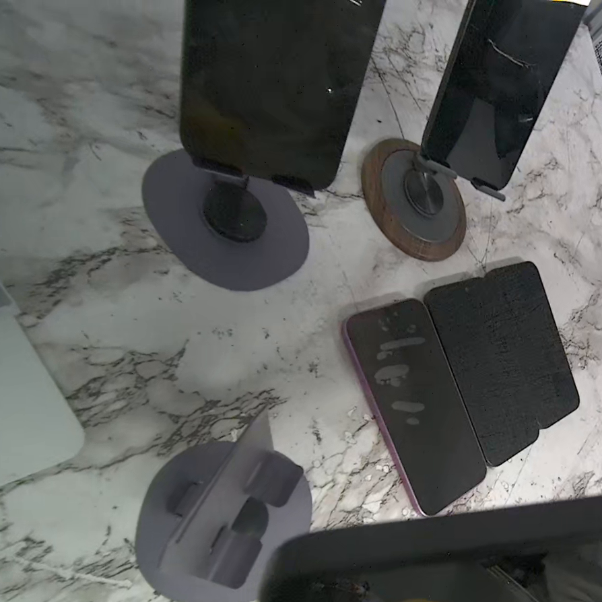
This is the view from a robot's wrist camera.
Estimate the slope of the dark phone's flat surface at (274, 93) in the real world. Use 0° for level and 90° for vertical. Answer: 64 deg
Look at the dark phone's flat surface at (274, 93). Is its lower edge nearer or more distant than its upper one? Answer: More distant
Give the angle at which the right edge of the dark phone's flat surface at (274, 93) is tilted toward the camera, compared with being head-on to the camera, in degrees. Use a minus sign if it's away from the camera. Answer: -8
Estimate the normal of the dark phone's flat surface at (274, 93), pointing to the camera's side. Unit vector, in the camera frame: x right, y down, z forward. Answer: (0.17, 0.70, -0.70)
